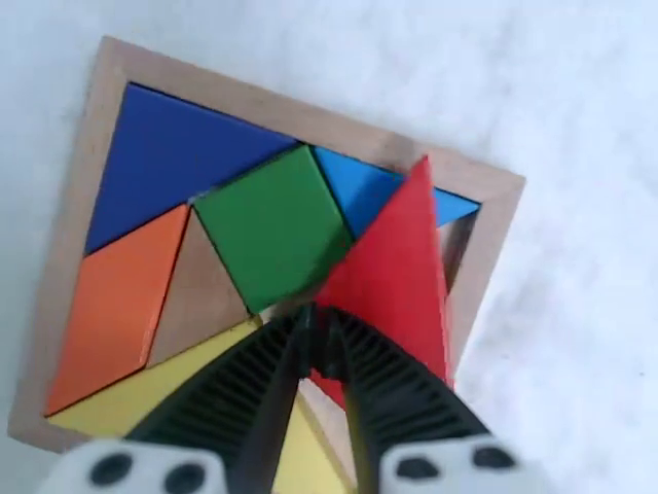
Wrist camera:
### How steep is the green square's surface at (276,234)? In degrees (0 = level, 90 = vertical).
0 degrees

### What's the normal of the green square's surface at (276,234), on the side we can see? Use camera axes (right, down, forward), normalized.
x=-0.02, y=0.17, z=-0.98

